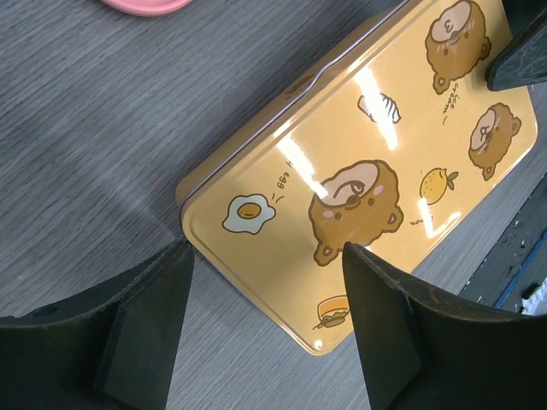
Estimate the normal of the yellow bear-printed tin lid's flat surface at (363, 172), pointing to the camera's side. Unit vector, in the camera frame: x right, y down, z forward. [0.34, 0.26, -0.90]
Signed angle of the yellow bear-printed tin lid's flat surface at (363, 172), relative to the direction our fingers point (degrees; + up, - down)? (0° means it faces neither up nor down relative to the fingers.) 34
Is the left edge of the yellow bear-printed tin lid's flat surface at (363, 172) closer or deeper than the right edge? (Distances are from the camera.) closer
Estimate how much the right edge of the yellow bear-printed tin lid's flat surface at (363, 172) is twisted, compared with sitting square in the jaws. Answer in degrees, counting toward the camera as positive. -19
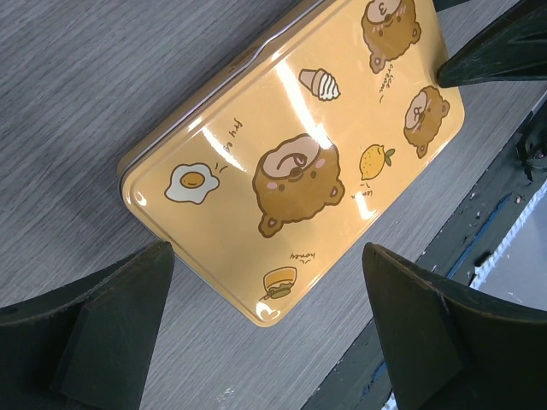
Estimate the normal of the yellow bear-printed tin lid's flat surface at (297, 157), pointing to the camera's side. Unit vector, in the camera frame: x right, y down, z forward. [0.45, 0.26, -0.85]
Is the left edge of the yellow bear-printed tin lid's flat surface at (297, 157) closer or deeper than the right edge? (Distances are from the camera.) closer
